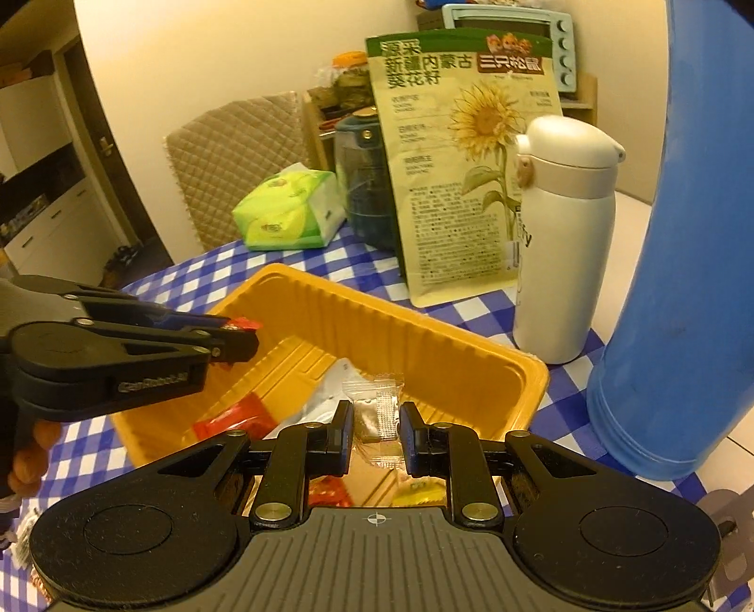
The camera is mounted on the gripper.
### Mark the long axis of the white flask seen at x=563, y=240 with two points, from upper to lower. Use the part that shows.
x=570, y=117 and x=542, y=362

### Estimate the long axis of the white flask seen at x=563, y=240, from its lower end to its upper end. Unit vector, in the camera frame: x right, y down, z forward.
(-0.17, -0.77, -0.61)

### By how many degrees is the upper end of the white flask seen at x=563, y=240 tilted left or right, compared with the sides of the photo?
Right by 7 degrees.

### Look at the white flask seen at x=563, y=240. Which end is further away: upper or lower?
Lower.

